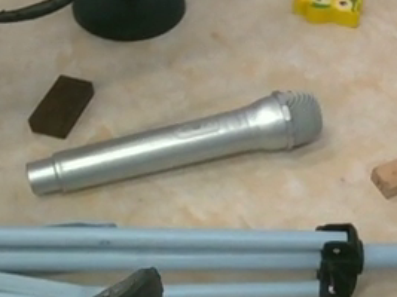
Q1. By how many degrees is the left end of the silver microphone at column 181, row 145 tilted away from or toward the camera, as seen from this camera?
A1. Toward the camera by 3°.

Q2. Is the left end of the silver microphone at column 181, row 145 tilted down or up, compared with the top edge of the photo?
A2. Down.

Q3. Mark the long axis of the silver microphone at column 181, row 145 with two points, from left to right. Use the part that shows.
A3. column 28, row 182 and column 320, row 112

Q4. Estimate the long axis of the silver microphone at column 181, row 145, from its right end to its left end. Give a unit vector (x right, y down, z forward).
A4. (-0.97, 0.25, -0.07)

